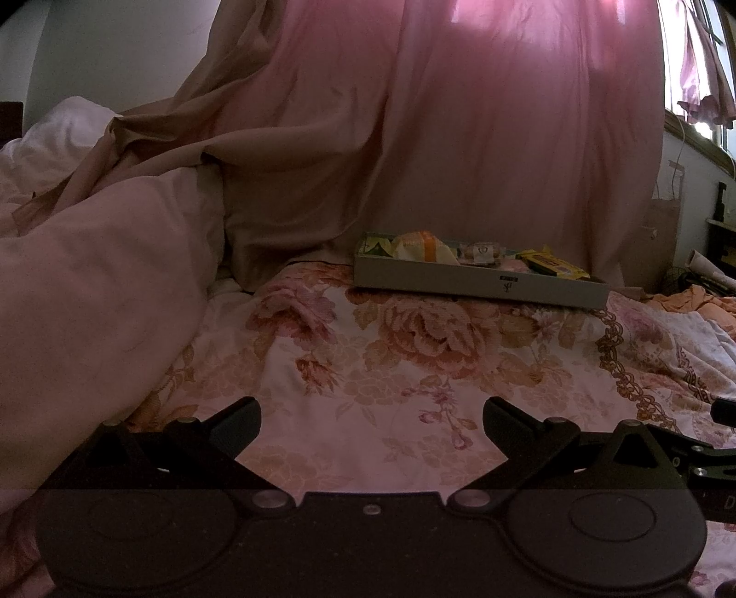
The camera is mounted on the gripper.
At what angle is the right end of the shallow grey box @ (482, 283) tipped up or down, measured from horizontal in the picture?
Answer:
6 degrees down
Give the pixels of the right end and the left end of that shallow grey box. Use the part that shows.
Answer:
(608, 299) and (353, 271)
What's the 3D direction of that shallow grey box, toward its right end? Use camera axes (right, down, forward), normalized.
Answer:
[1.00, 0.08, -0.01]
